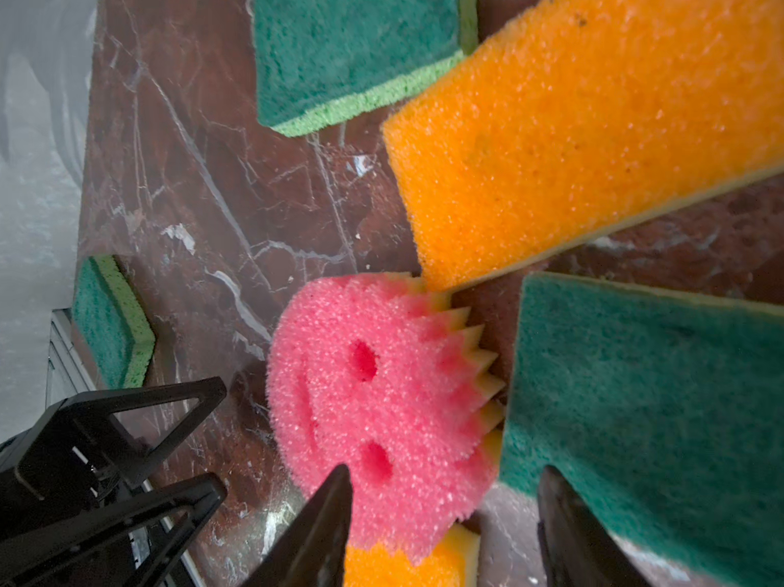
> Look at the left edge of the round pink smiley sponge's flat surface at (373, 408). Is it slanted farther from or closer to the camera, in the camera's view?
Farther
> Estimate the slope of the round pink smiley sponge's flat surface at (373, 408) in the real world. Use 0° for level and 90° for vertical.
1 degree
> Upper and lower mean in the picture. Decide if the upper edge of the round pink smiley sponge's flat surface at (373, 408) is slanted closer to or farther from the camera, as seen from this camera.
Closer
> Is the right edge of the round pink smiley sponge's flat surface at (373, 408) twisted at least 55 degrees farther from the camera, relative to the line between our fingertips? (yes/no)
No
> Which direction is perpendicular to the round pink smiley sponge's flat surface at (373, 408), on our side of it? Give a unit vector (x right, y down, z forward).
[-0.62, 0.08, -0.78]
